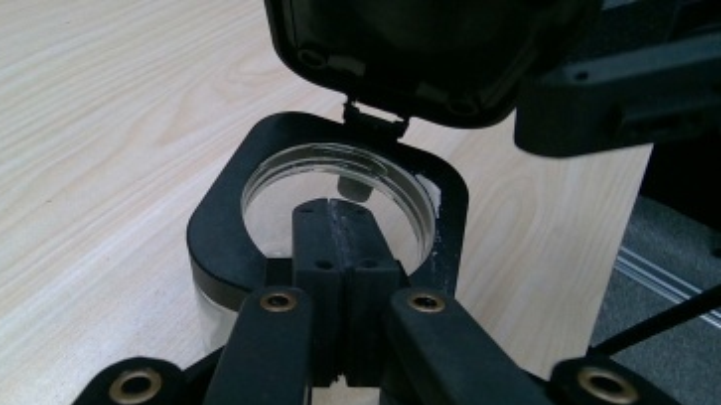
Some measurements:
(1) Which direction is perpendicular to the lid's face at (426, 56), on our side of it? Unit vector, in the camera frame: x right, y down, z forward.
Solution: x=-0.32, y=0.85, z=-0.40
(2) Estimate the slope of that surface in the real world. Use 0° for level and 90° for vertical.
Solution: 70°
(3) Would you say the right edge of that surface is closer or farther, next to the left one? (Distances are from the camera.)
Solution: closer
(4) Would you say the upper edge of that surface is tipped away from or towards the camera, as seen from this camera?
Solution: towards the camera
